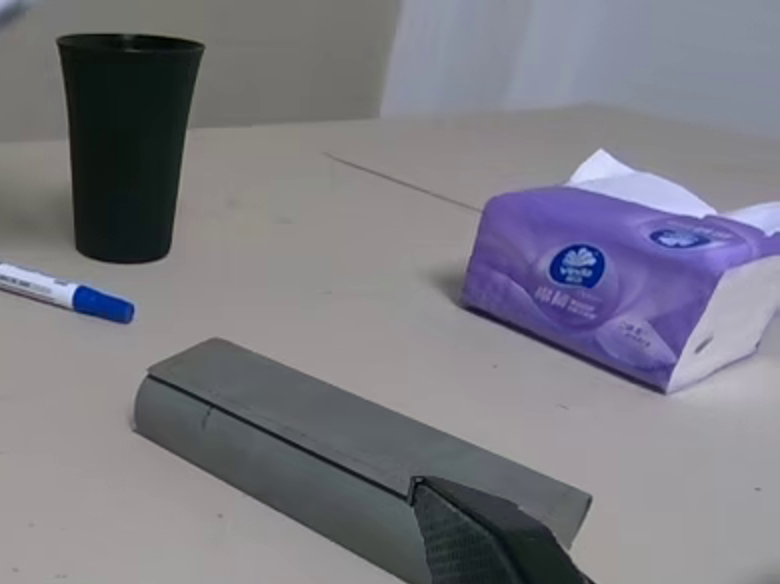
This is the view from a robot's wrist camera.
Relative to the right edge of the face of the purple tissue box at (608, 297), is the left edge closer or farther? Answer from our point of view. farther
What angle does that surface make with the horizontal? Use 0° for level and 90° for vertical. 87 degrees
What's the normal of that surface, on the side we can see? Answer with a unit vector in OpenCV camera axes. x=-0.61, y=0.11, z=-0.78
